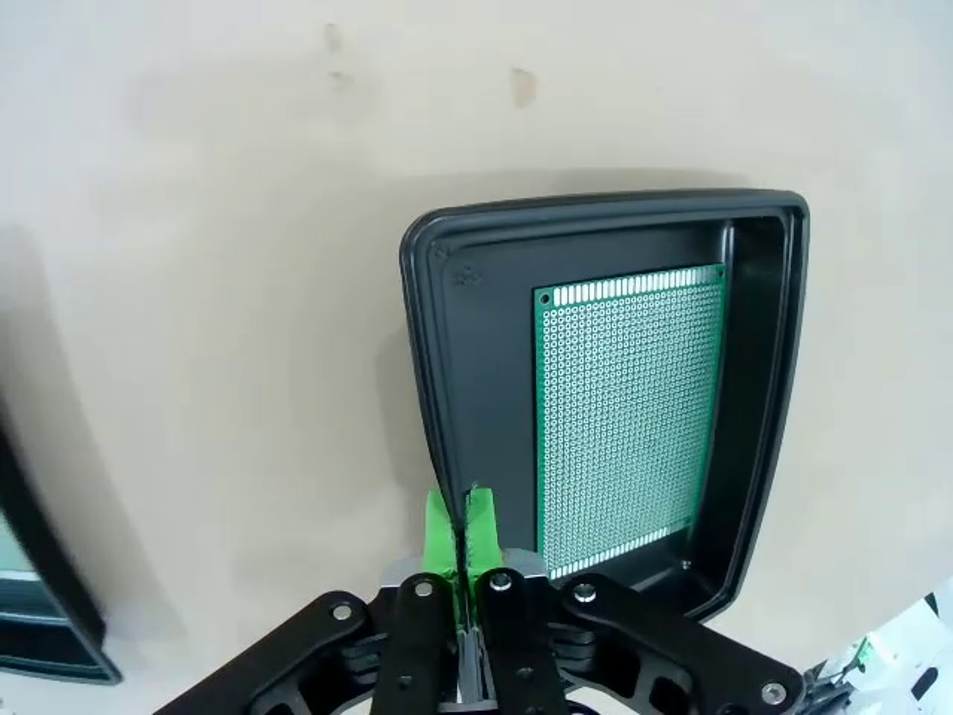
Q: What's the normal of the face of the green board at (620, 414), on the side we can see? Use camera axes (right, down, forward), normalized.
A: (0.28, 0.35, -0.89)
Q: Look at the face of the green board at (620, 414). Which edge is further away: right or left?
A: right
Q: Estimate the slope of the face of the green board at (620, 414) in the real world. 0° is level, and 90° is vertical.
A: 5°
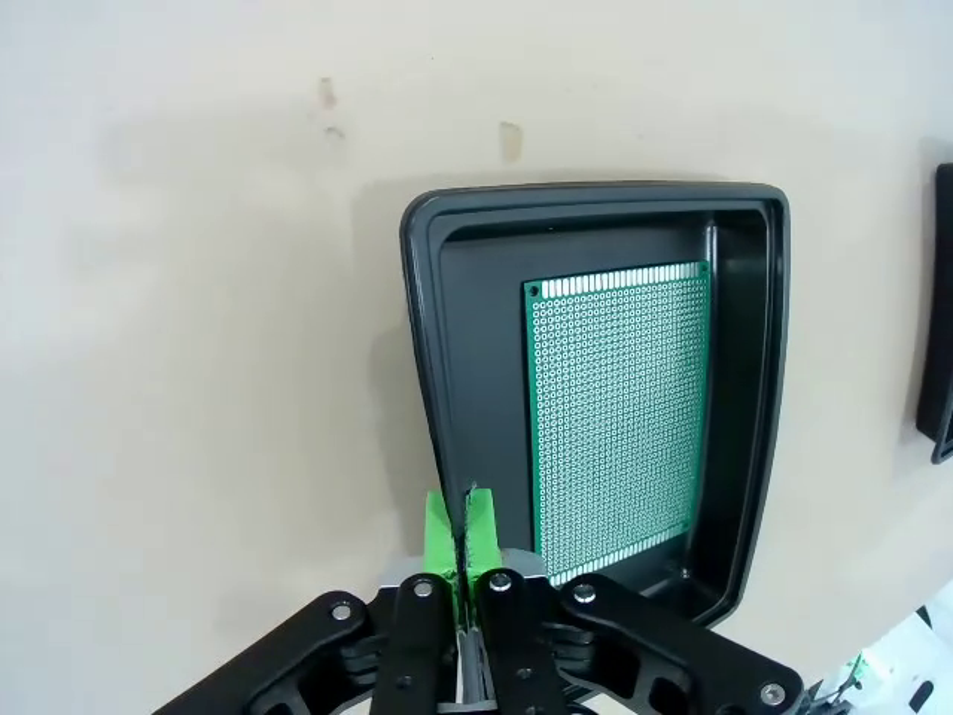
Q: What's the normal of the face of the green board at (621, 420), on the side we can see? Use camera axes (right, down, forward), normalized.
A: (0.32, 0.25, -0.91)
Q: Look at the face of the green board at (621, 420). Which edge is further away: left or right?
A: right
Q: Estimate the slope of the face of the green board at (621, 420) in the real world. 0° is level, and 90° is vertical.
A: 5°
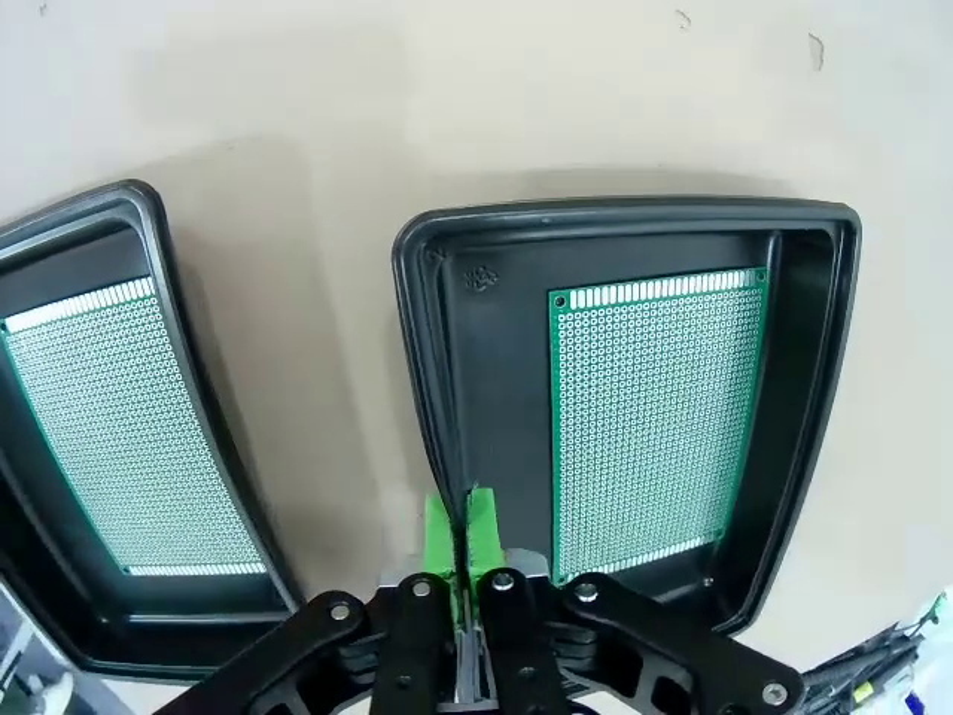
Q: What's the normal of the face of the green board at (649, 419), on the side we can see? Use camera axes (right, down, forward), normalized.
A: (0.16, 0.40, -0.90)
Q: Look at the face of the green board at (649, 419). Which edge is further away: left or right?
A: right
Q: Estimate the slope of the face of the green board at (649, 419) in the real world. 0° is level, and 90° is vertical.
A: 2°
